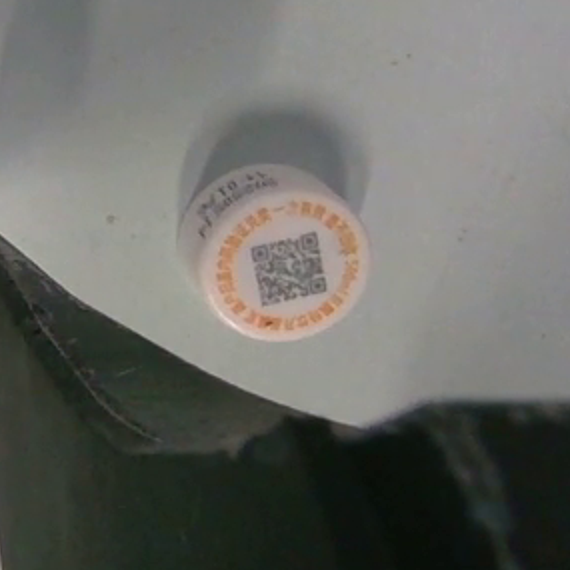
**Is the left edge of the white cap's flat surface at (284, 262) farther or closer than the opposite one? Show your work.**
Normal (right, down, forward): (0.34, 0.38, -0.86)
Result: Closer.

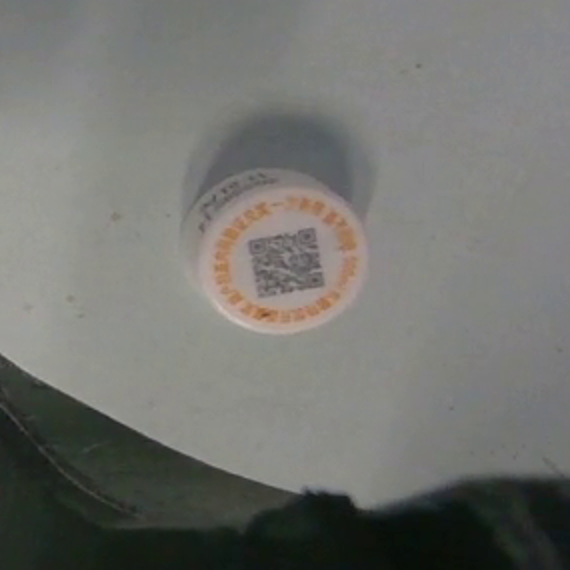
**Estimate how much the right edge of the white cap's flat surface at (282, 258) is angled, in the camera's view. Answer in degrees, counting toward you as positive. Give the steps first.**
Normal (right, down, forward): (0.28, 0.29, -0.91)
Result: -17

